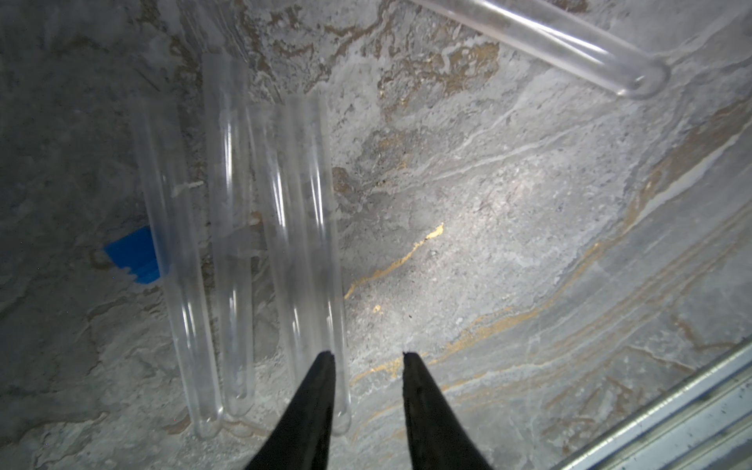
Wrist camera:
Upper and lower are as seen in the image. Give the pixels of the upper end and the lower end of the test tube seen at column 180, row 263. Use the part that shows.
column 150, row 90 and column 210, row 437
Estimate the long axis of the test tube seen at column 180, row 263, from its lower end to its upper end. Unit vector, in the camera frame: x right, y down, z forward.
(0.01, -0.96, -0.29)
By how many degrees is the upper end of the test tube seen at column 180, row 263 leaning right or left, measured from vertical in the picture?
10 degrees left
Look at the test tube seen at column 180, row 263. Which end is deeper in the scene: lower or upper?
Lower
